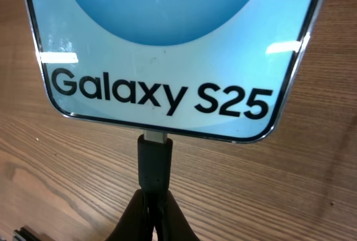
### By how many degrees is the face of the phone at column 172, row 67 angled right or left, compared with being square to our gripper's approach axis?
12° left

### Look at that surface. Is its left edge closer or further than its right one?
further

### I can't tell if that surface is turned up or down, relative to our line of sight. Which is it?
down

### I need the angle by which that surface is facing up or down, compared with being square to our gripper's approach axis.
1° down

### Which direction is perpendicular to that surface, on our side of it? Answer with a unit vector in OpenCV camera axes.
(-0.12, 0.42, -0.90)

